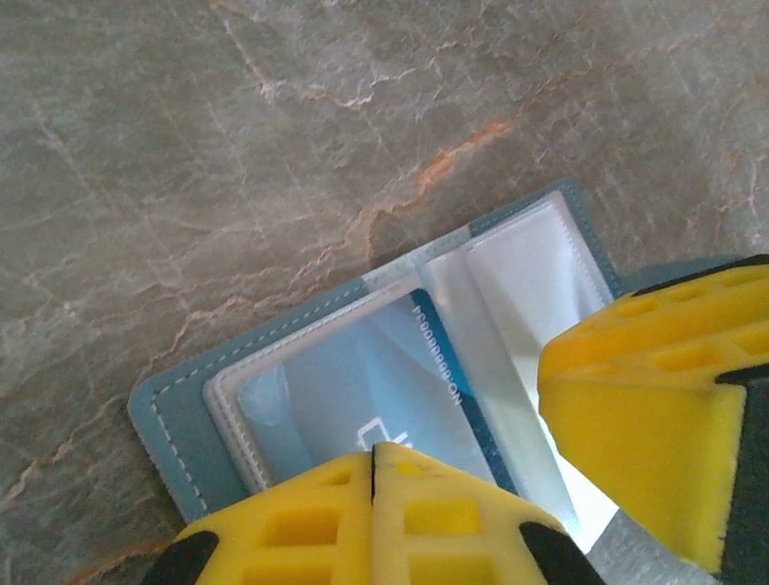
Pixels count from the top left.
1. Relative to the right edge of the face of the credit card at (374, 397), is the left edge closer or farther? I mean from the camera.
closer
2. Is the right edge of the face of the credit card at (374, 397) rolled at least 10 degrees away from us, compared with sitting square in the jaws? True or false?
true
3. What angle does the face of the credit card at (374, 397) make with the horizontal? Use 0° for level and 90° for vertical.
2 degrees
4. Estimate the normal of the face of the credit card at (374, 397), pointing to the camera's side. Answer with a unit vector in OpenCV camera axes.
x=0.50, y=-0.22, z=-0.84
